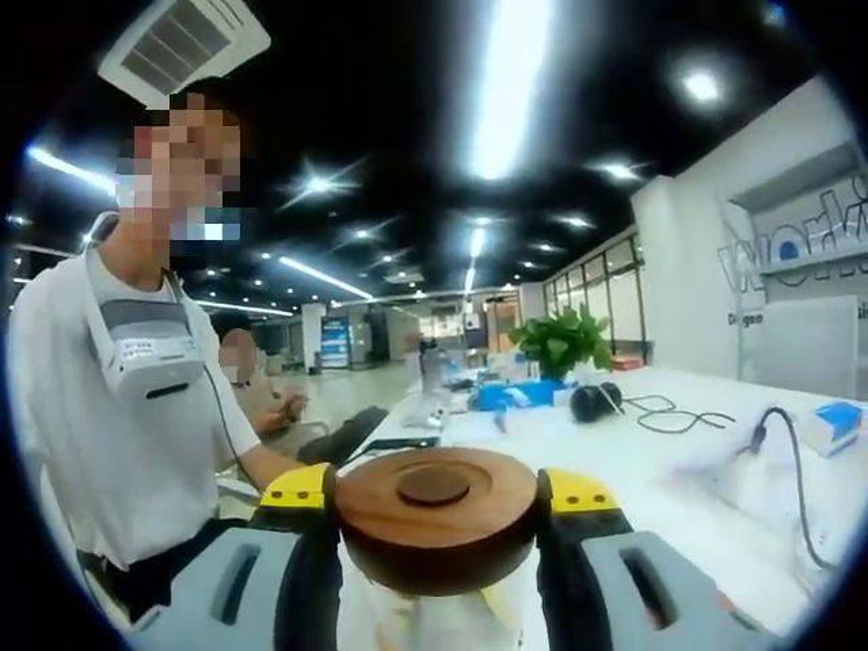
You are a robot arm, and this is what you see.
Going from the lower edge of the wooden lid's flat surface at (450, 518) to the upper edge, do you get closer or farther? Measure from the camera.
farther
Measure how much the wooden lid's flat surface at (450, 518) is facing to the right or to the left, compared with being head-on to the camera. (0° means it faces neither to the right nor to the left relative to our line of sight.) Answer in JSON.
{"direction": "left", "degrees": 1}
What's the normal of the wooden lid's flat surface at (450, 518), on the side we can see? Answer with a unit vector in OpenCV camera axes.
[-0.03, -0.99, -0.11]
